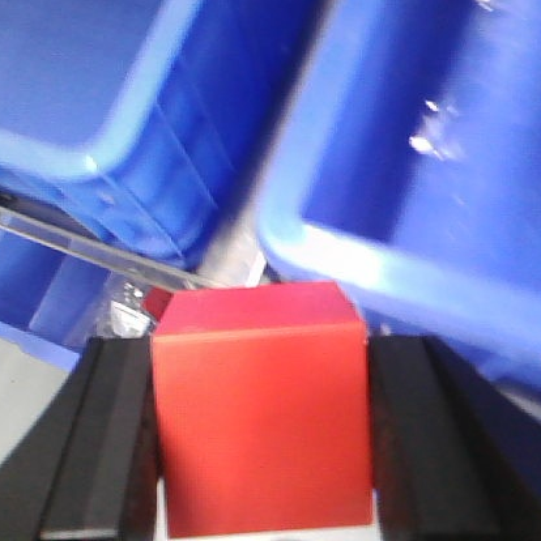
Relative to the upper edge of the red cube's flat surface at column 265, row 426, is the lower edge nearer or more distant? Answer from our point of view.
more distant
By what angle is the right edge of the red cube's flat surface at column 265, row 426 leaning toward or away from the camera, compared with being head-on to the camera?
away from the camera by 4 degrees
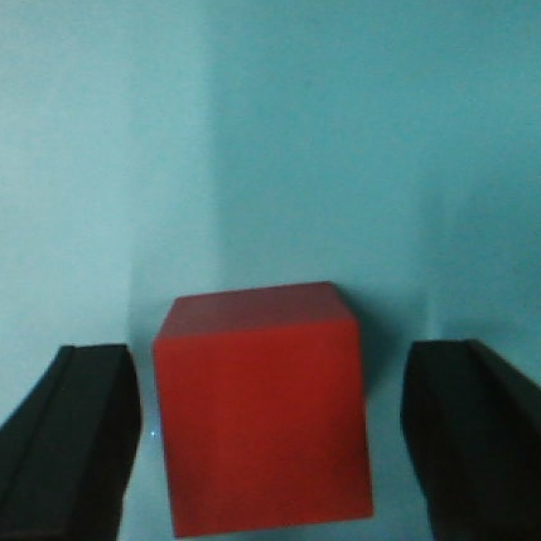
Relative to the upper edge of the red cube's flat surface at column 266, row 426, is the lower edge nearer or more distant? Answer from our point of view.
more distant
